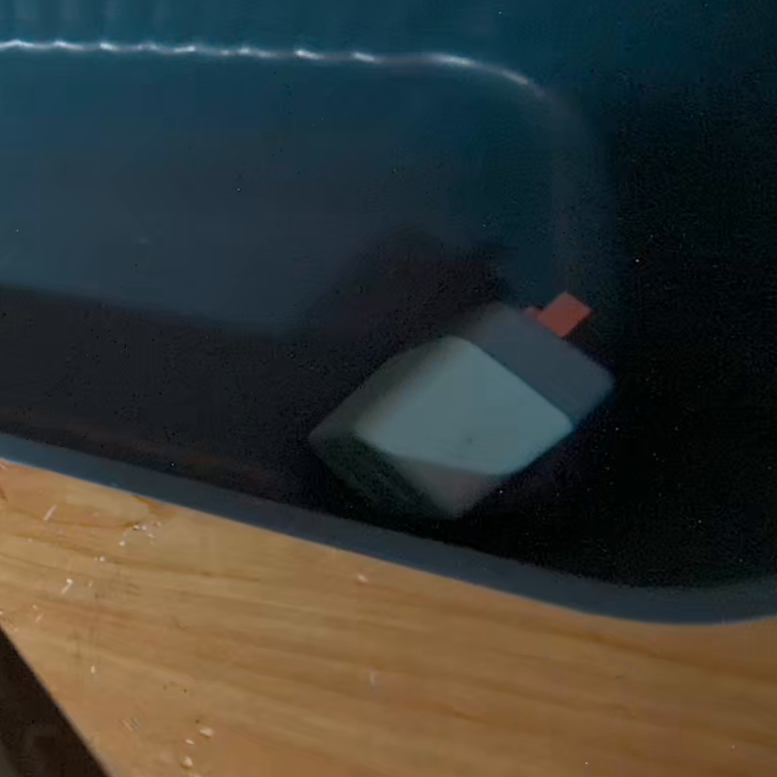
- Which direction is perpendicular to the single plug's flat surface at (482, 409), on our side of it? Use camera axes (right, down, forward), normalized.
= [0.29, -0.13, -0.95]
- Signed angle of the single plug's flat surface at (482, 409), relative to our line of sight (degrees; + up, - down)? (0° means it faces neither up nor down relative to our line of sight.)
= 7
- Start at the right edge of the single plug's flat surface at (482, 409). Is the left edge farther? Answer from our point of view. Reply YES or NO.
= NO
